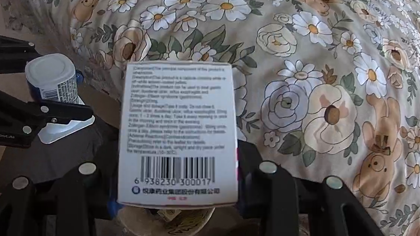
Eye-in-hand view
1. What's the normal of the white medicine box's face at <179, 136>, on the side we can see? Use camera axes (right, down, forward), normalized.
(0.14, -0.19, -0.97)
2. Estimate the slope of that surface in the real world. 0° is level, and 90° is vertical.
16 degrees
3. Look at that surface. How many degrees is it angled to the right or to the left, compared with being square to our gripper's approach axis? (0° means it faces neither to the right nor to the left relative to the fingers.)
0 degrees
